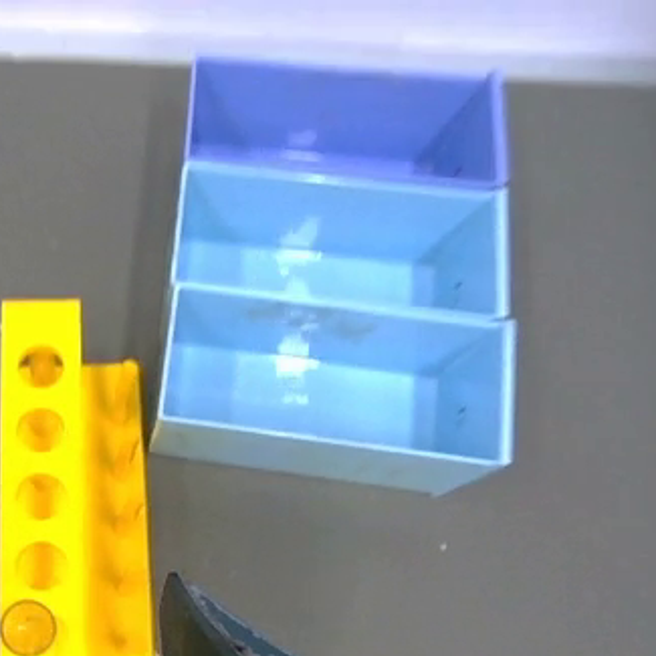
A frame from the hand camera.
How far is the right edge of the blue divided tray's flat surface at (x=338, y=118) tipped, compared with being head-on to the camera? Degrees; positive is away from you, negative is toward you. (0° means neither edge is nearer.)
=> 5
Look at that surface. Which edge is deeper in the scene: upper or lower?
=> lower
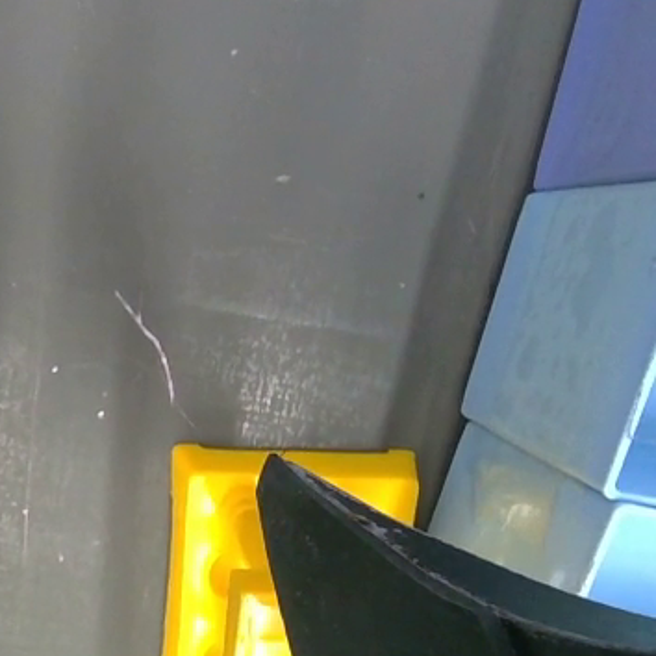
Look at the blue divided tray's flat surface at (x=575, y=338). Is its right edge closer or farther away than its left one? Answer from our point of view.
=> closer
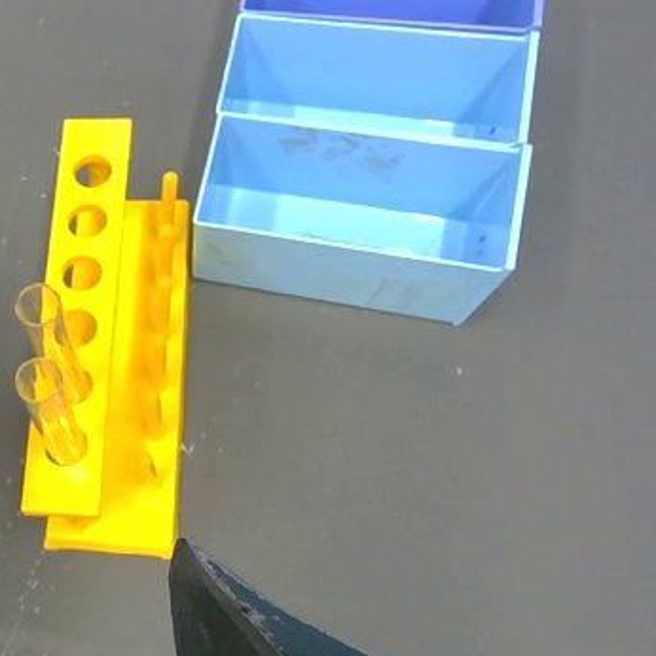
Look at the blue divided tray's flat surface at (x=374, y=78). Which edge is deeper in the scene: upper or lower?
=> lower
